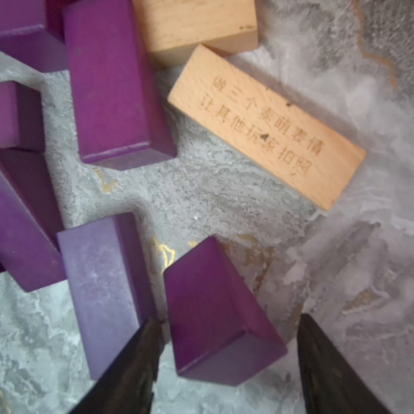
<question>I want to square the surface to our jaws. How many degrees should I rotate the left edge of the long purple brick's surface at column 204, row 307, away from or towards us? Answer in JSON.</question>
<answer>{"turn": "towards", "degrees": 30}</answer>
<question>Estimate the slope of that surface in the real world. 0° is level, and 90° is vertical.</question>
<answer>43°</answer>
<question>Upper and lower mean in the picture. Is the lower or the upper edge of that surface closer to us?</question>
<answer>Lower</answer>
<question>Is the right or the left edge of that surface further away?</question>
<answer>Left</answer>
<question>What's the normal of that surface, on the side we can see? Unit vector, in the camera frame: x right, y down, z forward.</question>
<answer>x=-0.55, y=-0.49, z=-0.67</answer>
